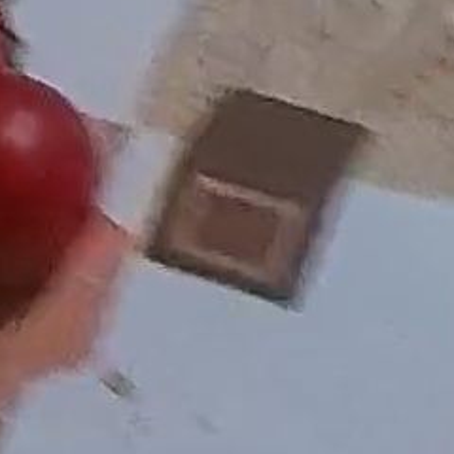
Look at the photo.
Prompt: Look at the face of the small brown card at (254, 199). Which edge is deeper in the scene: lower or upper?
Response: Upper.

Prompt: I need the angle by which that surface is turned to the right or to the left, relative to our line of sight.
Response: 3° left.

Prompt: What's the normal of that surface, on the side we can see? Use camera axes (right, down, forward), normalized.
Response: [-0.07, -0.38, -0.92]

